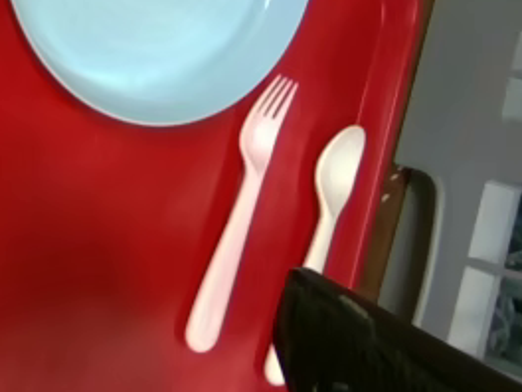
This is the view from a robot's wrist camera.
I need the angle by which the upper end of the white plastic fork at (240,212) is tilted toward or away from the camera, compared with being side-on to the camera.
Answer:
away by 4°
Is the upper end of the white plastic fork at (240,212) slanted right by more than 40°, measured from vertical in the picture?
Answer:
no
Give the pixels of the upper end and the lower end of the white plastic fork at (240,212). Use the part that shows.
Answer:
(279,75) and (198,353)
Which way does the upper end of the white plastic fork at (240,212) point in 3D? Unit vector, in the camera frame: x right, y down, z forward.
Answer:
(0.28, -0.95, 0.10)
